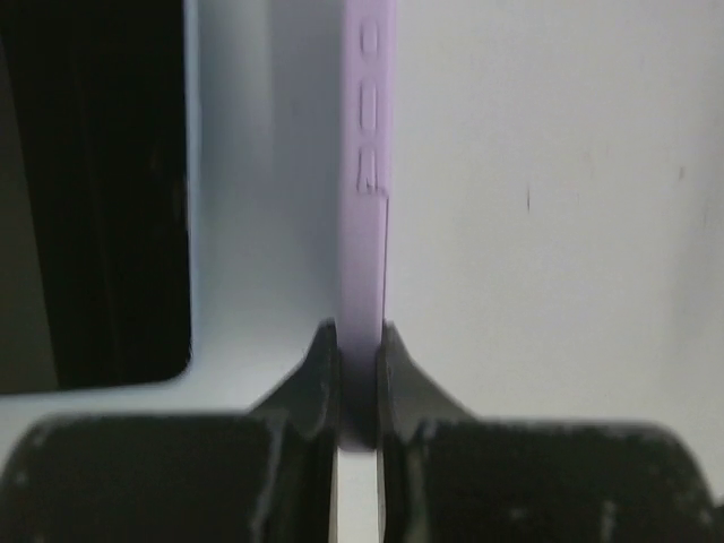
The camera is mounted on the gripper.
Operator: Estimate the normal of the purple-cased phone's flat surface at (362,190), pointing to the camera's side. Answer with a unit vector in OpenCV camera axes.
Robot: [-0.01, 0.25, -0.97]
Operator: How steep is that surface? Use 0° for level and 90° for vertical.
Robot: 20 degrees
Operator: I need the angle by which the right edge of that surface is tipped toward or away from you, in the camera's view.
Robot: 0 degrees
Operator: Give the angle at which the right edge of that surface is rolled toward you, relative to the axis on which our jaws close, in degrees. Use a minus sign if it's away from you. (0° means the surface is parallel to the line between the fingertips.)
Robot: 0
